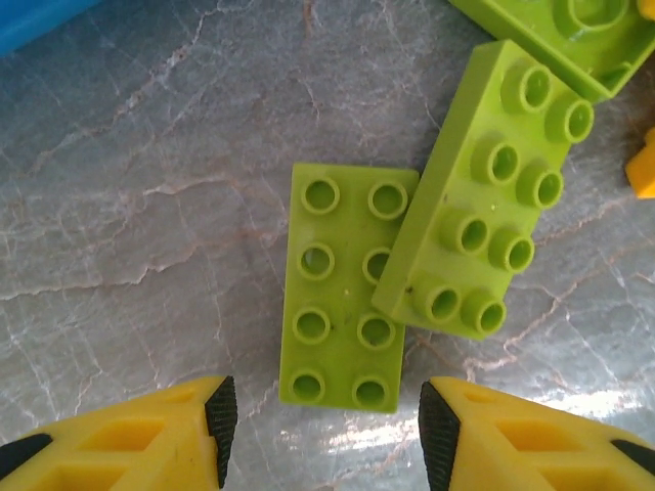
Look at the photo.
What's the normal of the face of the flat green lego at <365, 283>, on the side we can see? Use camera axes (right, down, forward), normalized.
(-0.06, 0.11, -0.99)
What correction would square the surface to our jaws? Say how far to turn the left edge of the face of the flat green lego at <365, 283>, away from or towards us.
turn it towards us by 3°
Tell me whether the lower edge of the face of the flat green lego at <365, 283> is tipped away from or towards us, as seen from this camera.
away from us
